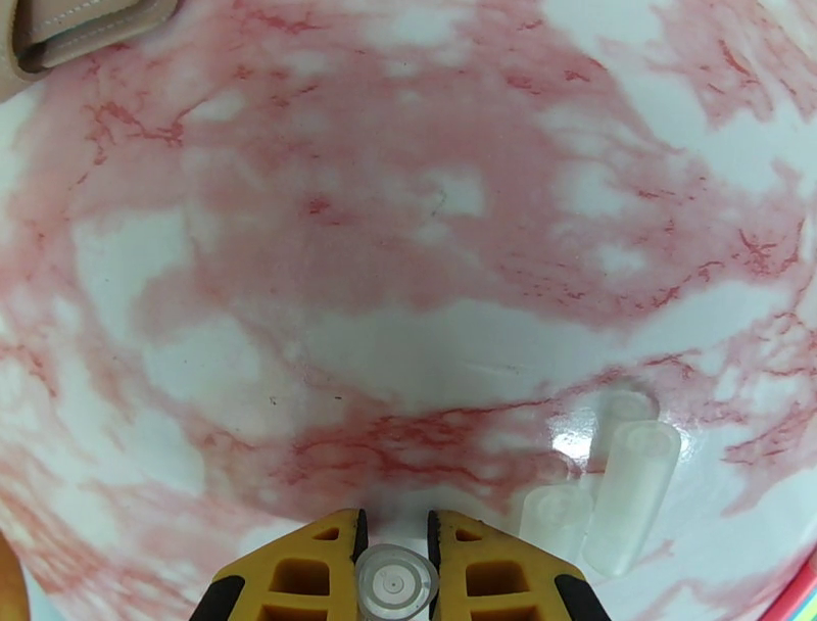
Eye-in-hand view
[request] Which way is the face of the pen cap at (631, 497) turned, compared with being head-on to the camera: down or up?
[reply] Down.
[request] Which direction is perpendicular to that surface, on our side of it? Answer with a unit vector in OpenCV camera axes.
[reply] [-0.08, 0.30, -0.95]
